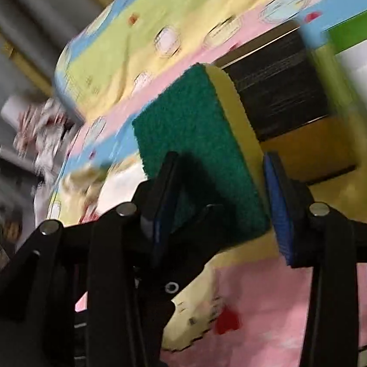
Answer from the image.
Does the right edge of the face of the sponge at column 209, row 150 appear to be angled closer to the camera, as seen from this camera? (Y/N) Y
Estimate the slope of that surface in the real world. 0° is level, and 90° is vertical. 31°
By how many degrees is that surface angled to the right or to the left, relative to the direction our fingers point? 38° to the left
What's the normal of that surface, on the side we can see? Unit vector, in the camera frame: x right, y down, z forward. [-0.69, 0.09, -0.72]
